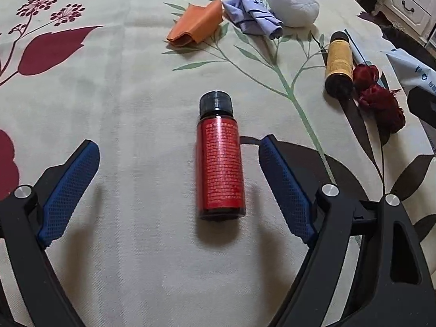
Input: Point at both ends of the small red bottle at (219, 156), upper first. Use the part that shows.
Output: (214, 91) and (221, 220)
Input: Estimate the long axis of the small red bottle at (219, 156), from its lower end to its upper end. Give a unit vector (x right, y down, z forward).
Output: [-0.06, -0.93, 0.36]
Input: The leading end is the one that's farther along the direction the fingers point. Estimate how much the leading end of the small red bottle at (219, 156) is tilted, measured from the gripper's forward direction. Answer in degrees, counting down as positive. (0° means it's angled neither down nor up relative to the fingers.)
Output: -33
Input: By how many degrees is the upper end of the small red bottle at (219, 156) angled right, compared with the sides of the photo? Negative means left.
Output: -3
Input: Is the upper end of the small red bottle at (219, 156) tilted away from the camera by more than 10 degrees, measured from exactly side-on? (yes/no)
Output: yes
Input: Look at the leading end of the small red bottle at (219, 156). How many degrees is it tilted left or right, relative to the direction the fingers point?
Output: 2 degrees right
